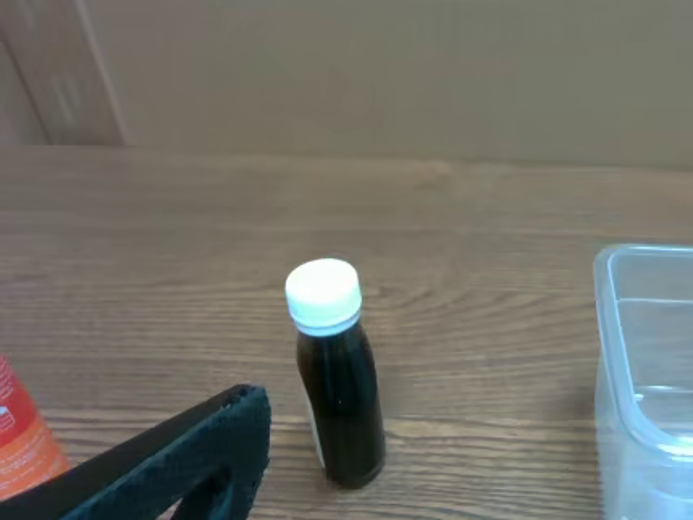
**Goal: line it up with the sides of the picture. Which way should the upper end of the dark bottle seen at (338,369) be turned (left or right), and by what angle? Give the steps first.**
Ends: upper (320,259); lower (359,486)
Result: turn it 10 degrees right

